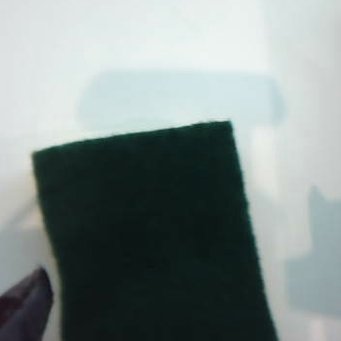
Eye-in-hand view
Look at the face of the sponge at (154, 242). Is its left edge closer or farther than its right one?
closer
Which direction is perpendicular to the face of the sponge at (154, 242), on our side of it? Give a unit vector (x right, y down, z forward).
(0.21, -0.12, -0.97)
